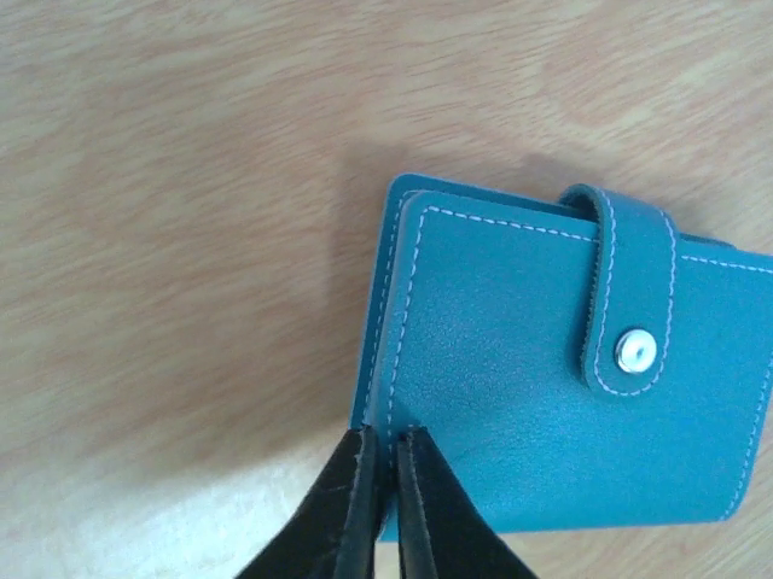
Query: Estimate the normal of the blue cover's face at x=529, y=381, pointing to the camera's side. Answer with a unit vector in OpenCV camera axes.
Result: [0.25, 0.18, -0.95]
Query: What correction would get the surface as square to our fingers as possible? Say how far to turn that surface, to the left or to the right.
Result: turn it left by 15 degrees
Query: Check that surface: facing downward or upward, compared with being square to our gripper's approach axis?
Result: up
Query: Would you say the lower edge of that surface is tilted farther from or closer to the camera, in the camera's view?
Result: farther
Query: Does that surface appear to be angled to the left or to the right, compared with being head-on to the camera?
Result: right
